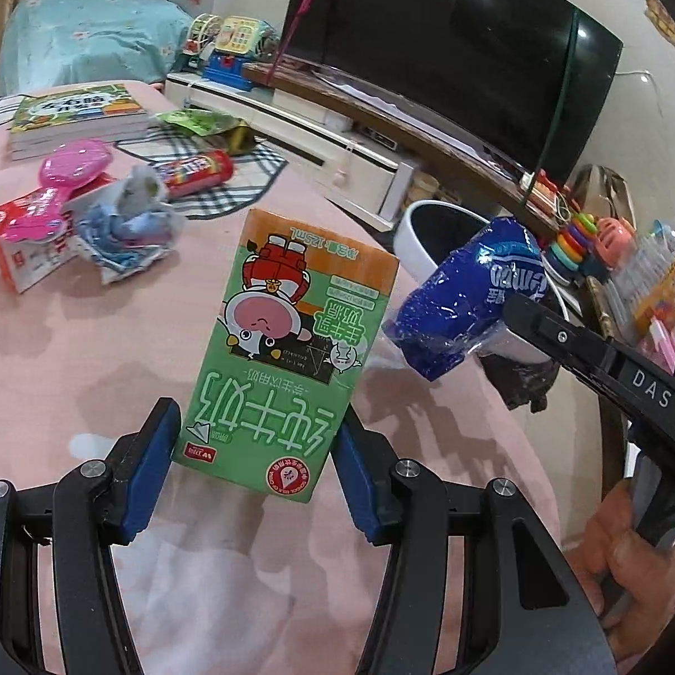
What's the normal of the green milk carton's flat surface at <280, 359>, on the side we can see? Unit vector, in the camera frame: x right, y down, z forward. (0.14, 0.10, -0.98)
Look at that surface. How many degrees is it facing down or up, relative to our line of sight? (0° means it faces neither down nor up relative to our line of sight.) Down by 9°
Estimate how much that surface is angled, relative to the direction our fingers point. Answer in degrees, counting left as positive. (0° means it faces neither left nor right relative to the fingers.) 7
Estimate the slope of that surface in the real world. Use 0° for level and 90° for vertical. 46°
